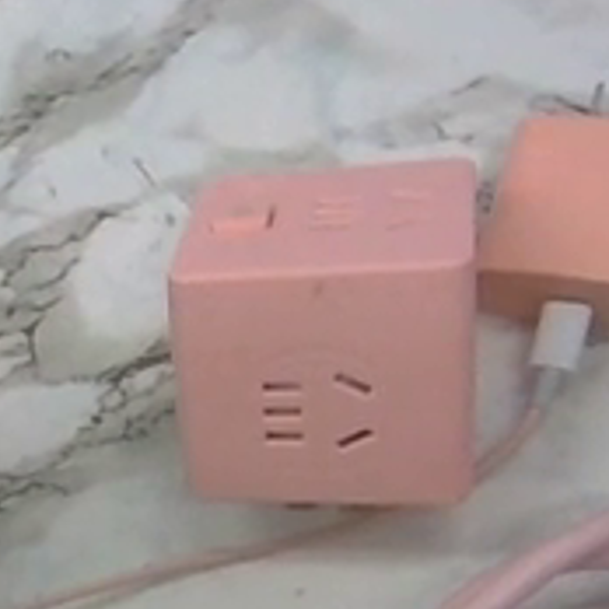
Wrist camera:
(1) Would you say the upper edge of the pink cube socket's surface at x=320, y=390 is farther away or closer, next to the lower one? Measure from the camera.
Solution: Closer.
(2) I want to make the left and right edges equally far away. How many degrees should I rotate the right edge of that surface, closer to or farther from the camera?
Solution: Turn it farther from the camera by 5 degrees.
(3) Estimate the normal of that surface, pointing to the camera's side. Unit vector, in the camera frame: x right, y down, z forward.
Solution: (-0.07, 0.43, -0.90)
